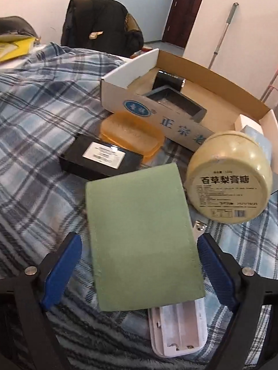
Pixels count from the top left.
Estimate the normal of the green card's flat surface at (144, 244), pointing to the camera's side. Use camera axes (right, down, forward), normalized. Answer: (-0.16, -0.43, -0.89)
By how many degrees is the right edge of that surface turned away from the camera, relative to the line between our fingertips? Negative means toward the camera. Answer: -10
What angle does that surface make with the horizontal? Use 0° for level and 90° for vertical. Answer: 21 deg.
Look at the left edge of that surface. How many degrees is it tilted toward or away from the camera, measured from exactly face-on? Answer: Away by 8 deg.
